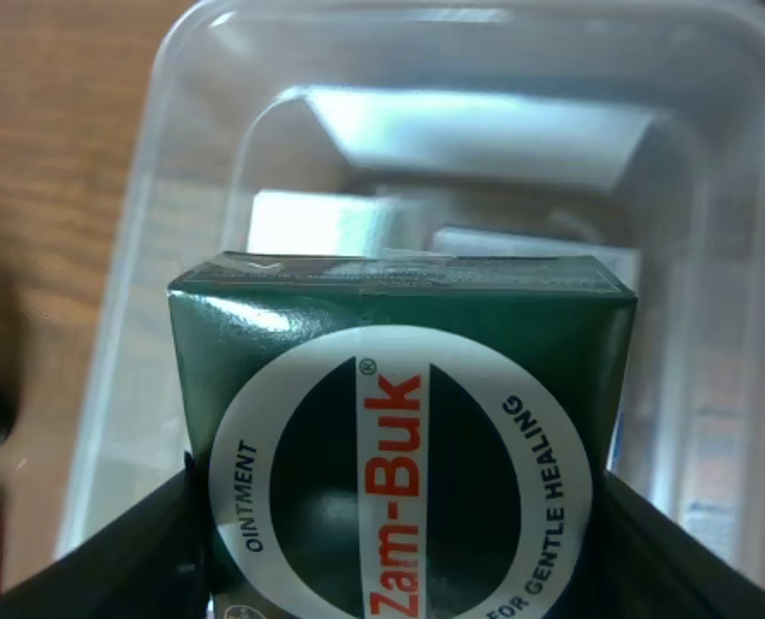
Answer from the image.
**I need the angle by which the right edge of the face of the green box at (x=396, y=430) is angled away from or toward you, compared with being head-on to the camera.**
5° toward

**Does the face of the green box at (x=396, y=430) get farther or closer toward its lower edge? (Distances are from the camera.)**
farther

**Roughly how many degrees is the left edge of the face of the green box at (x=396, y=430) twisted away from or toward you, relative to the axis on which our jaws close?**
4° away

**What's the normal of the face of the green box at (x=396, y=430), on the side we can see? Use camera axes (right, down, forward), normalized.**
x=-0.11, y=0.23, z=-0.97

